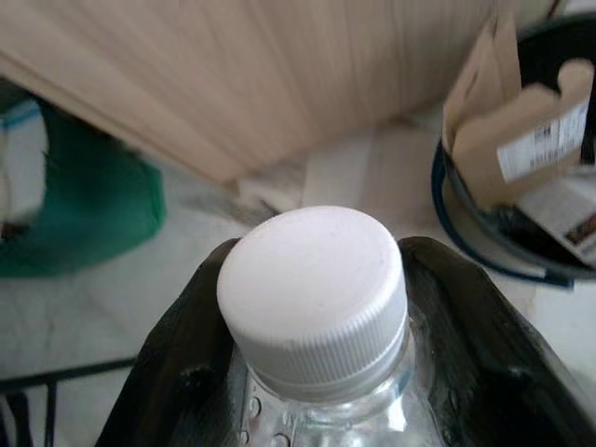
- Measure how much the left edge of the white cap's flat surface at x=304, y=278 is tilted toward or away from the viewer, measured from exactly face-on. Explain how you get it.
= Normal (right, down, forward): (-0.15, -0.72, -0.68)
Result: Away by 10 deg
